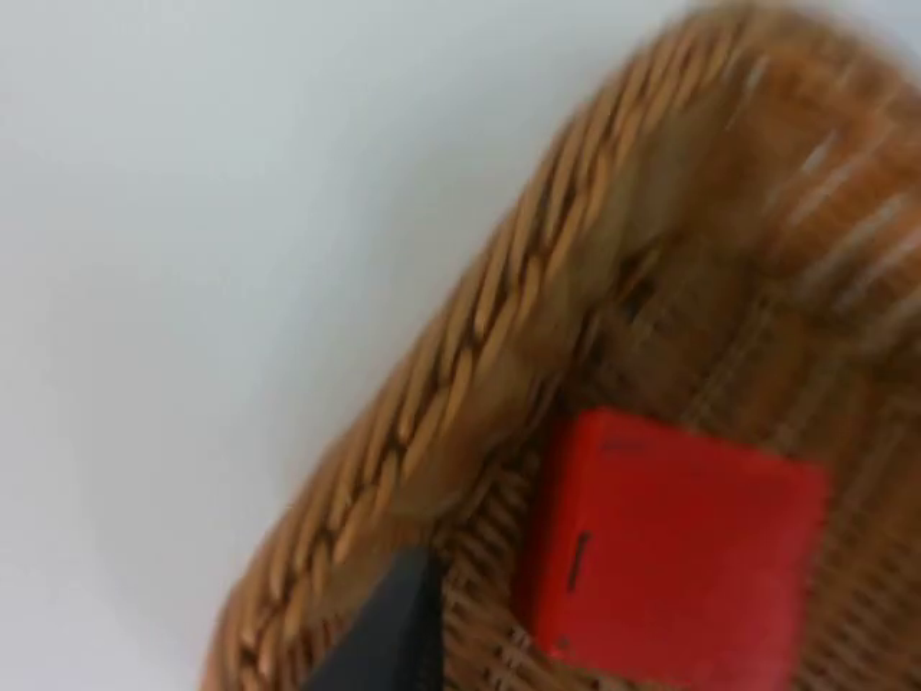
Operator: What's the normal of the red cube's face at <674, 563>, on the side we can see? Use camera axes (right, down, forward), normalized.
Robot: x=0.08, y=-0.04, z=-1.00
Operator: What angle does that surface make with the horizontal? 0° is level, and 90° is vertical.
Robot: 1 degree
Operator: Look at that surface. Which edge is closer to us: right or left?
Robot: left
